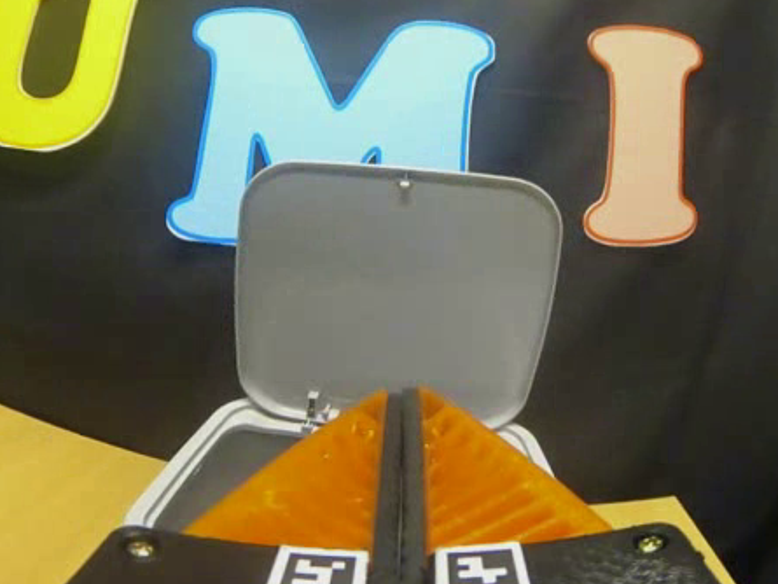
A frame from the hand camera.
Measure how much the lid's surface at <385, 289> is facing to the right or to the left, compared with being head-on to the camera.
right by 2 degrees

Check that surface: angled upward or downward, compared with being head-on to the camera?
down

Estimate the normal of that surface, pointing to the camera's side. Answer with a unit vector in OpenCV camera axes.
(0.04, 0.35, -0.93)

